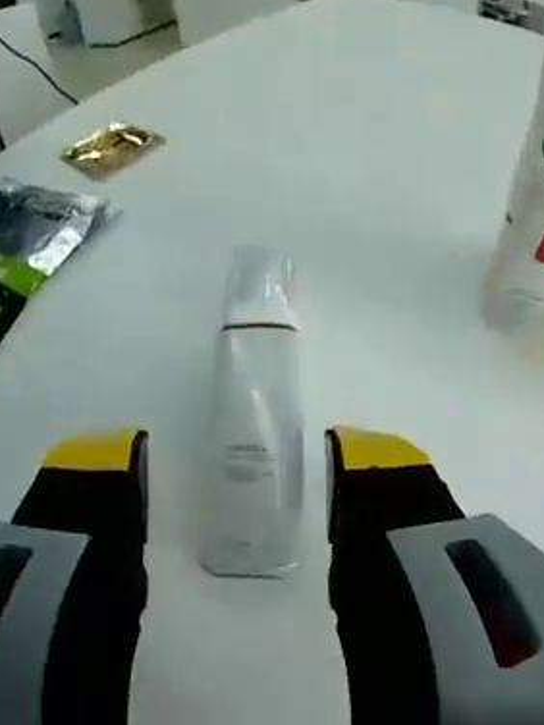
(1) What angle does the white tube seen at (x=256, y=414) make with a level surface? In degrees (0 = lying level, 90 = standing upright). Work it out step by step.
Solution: Ends: upper (x=254, y=247); lower (x=256, y=577)
Axis, lower to upper (right, down, forward): [-0.04, -0.87, 0.50]
Up: [-0.01, -0.49, -0.87]
Result: 1°
